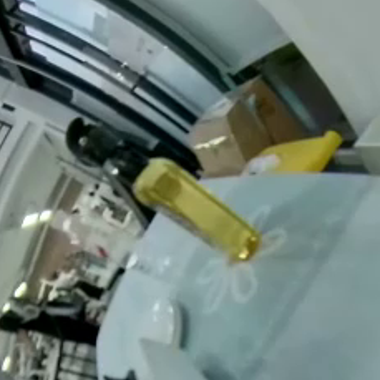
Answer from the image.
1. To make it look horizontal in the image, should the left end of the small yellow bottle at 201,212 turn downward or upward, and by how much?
Turn it 36 deg down.
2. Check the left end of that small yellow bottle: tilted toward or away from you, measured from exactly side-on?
Toward.
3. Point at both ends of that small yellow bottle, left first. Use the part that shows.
142,171 and 254,252
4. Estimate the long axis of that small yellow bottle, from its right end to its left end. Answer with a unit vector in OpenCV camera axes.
x=-0.79, y=-0.58, z=-0.20
